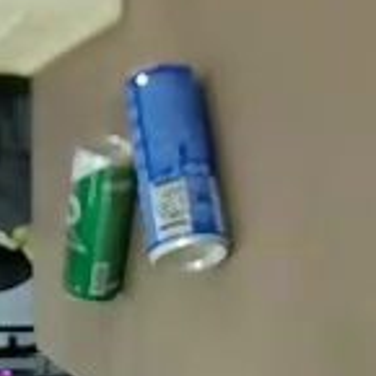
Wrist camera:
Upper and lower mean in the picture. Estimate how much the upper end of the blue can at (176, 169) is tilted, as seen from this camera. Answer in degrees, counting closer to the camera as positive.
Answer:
-24
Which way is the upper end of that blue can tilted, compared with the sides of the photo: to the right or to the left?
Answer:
left
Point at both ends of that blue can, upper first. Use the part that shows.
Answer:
(157, 66) and (193, 271)
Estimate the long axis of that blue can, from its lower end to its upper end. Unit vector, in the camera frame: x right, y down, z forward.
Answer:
[-0.16, -0.91, 0.39]
